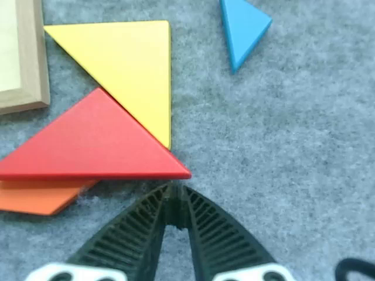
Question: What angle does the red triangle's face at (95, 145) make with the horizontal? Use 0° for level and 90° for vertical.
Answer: 11 degrees

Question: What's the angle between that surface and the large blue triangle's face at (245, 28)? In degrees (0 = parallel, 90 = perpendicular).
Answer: 11 degrees

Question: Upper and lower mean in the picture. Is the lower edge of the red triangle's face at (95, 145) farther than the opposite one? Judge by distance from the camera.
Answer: no

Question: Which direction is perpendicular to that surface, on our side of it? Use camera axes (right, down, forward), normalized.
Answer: [-0.06, -0.32, -0.94]

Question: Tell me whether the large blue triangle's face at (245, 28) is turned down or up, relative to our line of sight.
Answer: up

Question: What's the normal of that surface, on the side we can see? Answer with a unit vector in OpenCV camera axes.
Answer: [-0.07, -0.13, -0.99]

